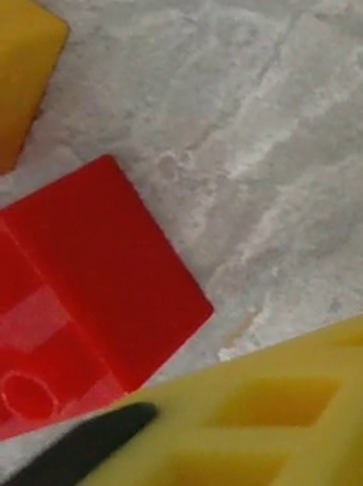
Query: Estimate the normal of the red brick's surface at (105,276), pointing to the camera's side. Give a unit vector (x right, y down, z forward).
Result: [0.58, -0.18, -0.80]
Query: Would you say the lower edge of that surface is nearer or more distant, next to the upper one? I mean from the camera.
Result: Nearer.
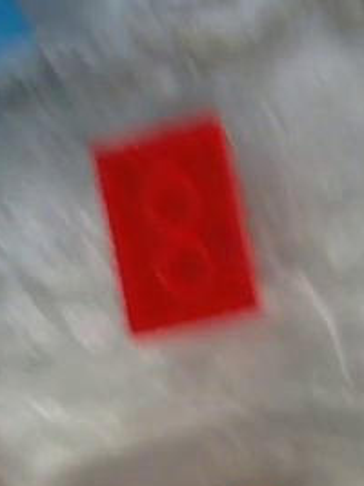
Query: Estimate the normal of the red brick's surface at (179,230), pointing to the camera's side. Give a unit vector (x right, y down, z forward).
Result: [-0.36, -0.17, -0.92]
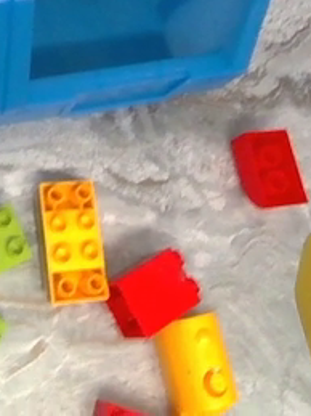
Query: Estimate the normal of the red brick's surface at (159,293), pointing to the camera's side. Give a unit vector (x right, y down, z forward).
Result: [0.40, -0.17, -0.90]
